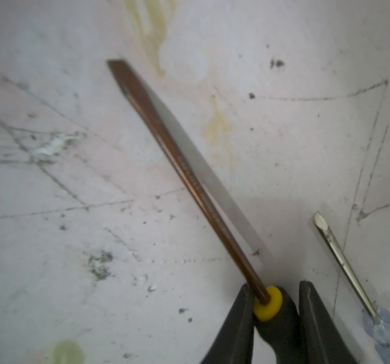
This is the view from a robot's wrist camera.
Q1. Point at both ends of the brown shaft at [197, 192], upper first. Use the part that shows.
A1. [114, 58] and [267, 303]

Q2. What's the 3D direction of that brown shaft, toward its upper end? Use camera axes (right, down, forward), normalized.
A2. [-0.53, -0.84, -0.13]

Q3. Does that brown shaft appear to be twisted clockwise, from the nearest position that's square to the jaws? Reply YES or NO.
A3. NO

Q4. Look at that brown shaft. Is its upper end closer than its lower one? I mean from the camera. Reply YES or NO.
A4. YES

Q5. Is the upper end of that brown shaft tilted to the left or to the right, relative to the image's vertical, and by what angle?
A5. 32 degrees left

